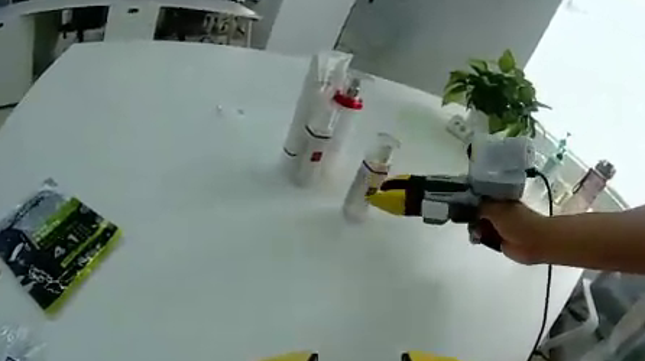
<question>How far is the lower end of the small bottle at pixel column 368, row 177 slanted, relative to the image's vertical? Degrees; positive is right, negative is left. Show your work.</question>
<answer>Ends: lower column 348, row 219; upper column 389, row 134
Result: -26</answer>
